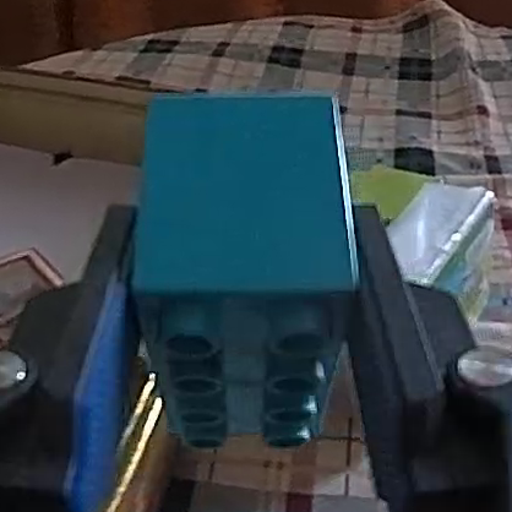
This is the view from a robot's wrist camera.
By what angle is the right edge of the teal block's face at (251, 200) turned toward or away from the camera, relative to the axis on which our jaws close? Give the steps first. Normal (right, down, forward): x=0.00, y=-0.52, z=-0.86
Line between the fingertips: x=1.00, y=0.00, z=0.03
Result: 2 degrees toward the camera.
